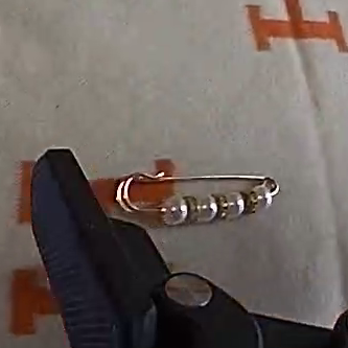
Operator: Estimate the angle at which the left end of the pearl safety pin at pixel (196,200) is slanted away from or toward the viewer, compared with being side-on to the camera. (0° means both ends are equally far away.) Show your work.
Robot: Ends: left (113,202); right (279,195)
Axis, right to left (right, down, forward): [-0.88, -0.01, -0.48]
Result: toward by 31°
